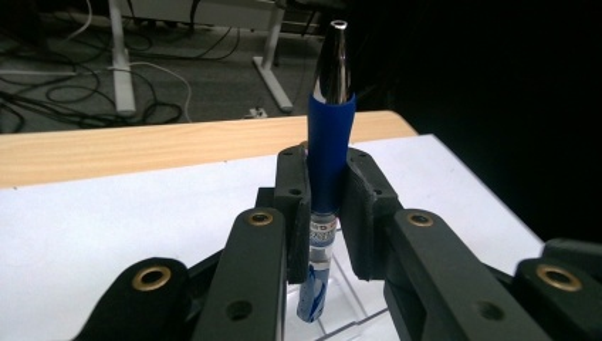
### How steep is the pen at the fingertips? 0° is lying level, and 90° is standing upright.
69°

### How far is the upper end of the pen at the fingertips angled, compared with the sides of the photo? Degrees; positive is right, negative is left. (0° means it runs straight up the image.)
4

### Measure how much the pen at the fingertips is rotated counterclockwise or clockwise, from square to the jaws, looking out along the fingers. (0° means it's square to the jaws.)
1° clockwise

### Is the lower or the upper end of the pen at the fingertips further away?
Lower

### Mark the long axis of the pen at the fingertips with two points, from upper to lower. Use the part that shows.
(337, 20) and (315, 322)

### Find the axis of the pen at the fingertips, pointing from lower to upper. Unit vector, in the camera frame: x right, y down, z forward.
(0.02, -0.86, -0.51)

